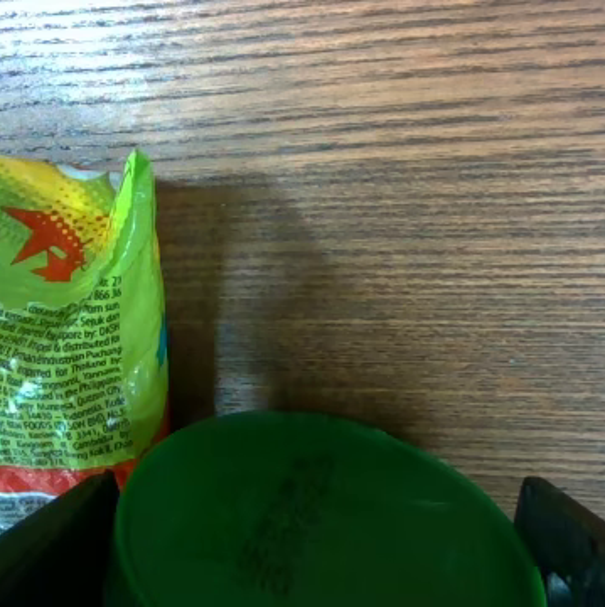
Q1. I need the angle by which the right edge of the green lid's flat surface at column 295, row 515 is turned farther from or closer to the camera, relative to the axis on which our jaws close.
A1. 11 degrees farther

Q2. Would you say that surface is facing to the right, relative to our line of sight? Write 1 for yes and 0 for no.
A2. 1

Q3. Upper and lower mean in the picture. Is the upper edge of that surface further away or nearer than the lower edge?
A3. Further away

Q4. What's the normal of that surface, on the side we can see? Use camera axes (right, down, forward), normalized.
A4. (0.18, -0.92, -0.36)

